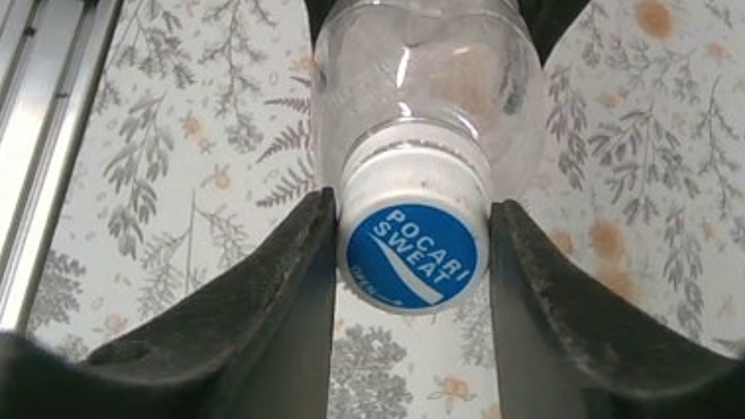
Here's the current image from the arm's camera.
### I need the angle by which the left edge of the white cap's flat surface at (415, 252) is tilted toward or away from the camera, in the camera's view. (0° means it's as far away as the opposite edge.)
0 deg

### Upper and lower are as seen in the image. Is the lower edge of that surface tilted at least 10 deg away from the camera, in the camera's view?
Yes

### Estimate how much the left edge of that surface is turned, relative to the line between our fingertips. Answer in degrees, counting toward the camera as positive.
1

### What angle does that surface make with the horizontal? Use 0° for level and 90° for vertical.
50 deg

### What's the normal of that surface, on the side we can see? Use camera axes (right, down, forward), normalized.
[-0.06, 0.49, -0.87]

